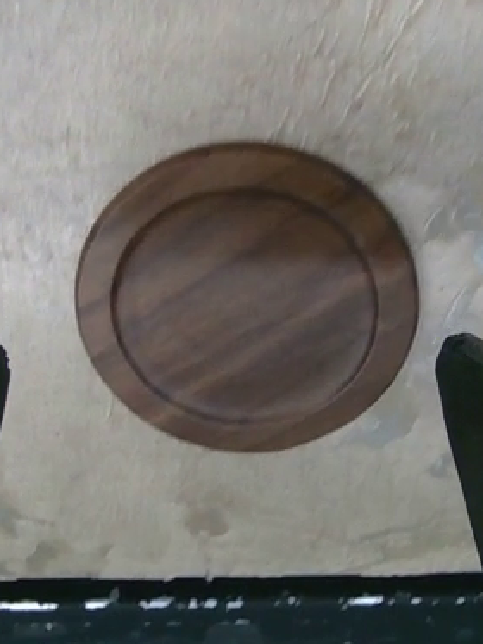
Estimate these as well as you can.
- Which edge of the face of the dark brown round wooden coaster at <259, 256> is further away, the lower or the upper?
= lower
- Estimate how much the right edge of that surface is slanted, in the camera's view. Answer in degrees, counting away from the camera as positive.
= -1
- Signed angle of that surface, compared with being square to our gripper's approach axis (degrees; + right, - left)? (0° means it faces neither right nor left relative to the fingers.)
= -3
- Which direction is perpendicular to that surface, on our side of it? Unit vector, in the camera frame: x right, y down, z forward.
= x=-0.03, y=0.55, z=-0.84
